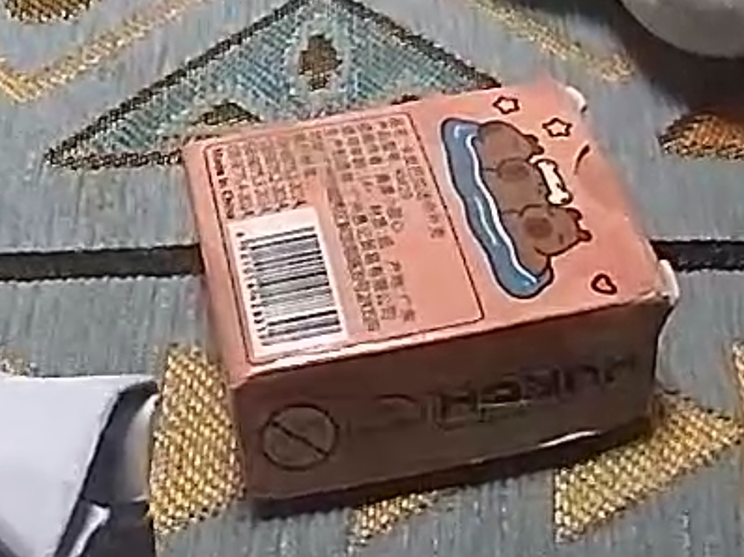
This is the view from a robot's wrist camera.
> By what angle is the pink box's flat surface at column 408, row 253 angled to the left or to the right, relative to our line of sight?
2 deg to the right.
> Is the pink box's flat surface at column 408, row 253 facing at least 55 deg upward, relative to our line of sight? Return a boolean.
False
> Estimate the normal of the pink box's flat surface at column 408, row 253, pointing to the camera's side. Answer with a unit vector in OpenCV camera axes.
[0.00, -0.61, -0.79]
